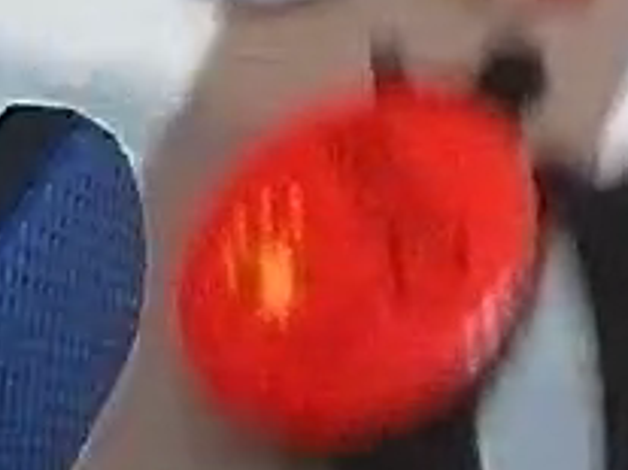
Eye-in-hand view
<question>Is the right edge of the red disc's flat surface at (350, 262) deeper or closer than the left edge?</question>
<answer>Closer.</answer>
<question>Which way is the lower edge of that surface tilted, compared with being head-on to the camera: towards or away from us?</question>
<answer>Towards.</answer>
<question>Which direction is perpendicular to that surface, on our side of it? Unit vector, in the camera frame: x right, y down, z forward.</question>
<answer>x=-0.48, y=-0.48, z=-0.73</answer>
